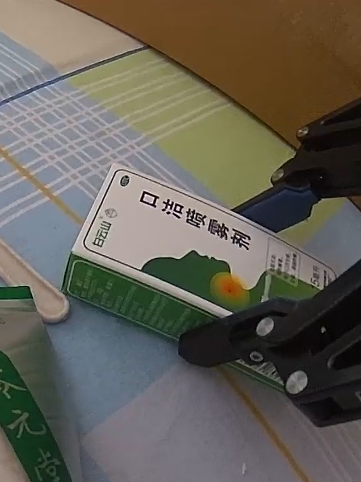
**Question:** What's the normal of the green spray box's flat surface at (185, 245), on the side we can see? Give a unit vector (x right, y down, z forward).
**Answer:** (0.29, -0.59, -0.76)

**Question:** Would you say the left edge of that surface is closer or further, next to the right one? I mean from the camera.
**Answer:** closer

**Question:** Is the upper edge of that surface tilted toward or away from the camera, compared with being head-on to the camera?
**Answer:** away from the camera

